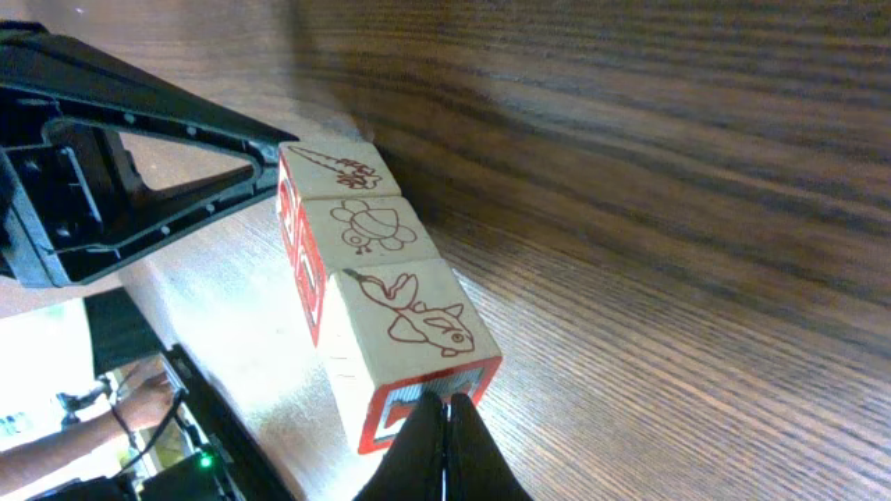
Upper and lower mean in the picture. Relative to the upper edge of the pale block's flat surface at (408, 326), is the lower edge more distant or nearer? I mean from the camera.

nearer

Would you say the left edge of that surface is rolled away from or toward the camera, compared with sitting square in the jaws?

toward

